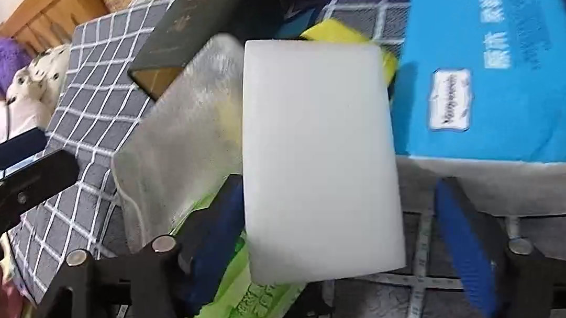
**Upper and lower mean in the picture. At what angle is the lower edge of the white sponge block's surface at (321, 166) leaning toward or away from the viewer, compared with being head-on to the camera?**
toward by 4°

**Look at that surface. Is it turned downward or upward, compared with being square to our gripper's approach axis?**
up

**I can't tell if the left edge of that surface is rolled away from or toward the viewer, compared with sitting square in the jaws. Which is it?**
toward

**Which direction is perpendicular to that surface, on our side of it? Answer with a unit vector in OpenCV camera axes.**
x=0.02, y=-0.09, z=-1.00

